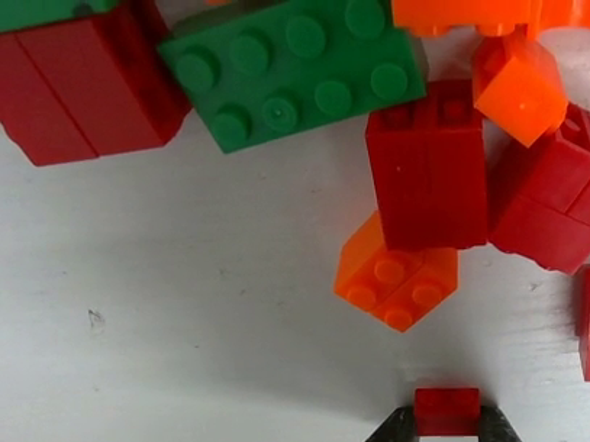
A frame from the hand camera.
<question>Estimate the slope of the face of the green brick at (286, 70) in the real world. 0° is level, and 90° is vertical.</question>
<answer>3 degrees</answer>
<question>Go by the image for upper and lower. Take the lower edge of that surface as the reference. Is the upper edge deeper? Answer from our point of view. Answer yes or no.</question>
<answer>No</answer>
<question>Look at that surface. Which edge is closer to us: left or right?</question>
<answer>Right</answer>
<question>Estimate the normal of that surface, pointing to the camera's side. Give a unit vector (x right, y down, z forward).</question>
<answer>(-0.24, 0.57, -0.79)</answer>
